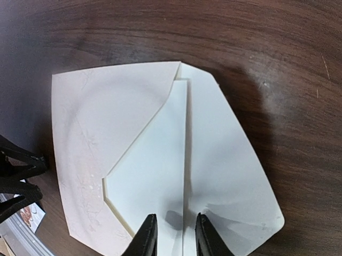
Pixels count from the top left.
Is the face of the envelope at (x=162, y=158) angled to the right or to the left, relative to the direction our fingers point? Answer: left
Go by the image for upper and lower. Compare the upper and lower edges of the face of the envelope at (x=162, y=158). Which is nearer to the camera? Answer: upper
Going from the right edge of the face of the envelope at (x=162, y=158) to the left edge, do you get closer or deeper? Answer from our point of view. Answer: deeper
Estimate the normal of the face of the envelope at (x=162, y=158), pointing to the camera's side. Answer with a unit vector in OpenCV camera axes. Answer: (-0.37, 0.13, -0.92)
